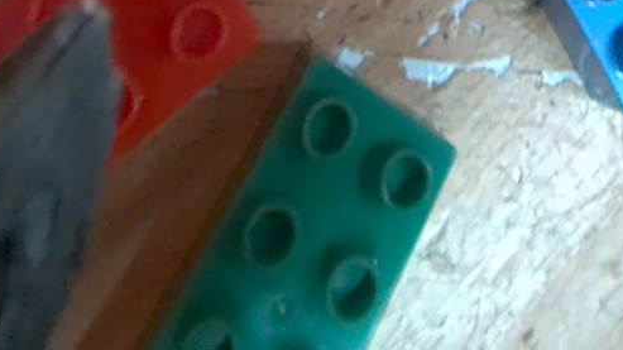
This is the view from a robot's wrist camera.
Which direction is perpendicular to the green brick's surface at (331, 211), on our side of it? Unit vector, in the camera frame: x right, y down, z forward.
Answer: (0.07, 0.21, -0.98)
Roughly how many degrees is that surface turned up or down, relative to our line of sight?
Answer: Down by 14 degrees
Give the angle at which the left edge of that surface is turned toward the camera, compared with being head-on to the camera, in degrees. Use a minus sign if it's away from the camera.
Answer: 5
